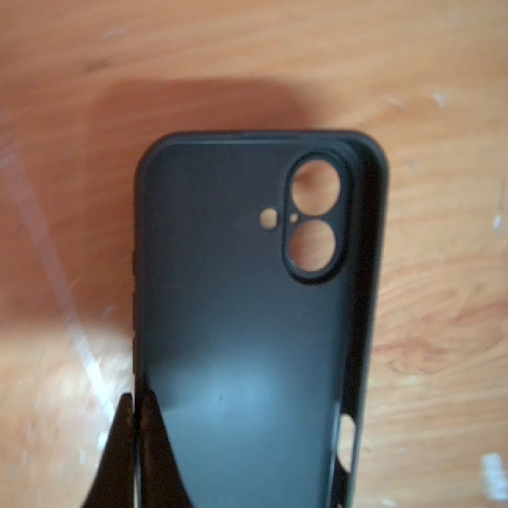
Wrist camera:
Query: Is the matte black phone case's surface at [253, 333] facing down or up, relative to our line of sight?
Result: down
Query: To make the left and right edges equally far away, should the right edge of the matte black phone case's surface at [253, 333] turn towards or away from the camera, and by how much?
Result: turn it 27 degrees towards the camera
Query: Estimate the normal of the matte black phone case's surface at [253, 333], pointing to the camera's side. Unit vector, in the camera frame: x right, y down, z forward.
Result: (0.43, 0.20, -0.88)
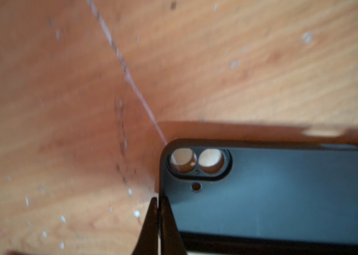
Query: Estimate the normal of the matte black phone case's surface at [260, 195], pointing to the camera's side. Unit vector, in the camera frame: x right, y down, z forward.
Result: (0.06, 0.26, -0.96)
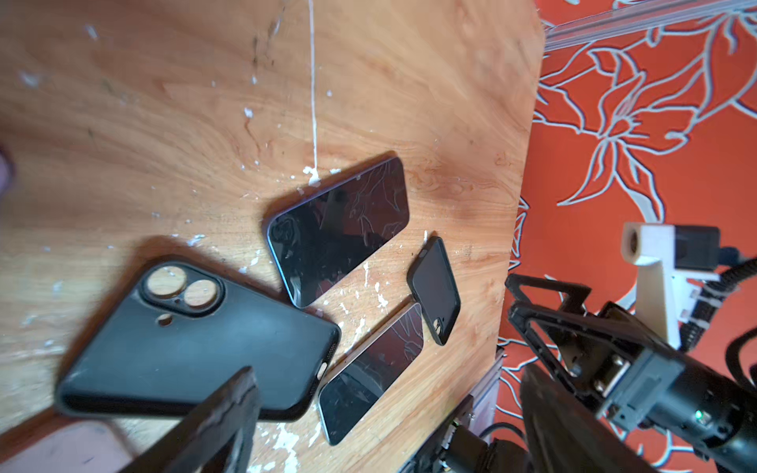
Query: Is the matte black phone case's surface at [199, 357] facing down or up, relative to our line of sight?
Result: down
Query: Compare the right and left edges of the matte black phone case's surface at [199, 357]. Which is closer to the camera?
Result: left
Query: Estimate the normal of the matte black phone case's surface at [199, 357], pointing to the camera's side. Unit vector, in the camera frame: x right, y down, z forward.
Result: (0.72, 0.20, -0.66)
